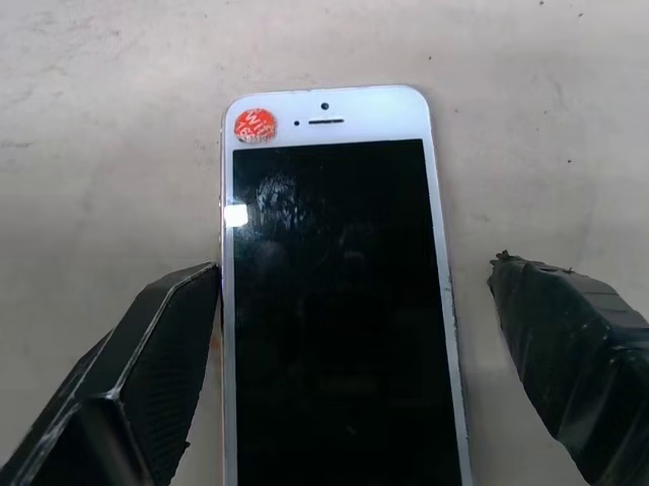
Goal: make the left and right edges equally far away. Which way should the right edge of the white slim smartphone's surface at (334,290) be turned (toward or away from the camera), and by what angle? turn it toward the camera by 1°
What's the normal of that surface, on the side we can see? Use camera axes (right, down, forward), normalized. (0.00, -0.22, -0.98)
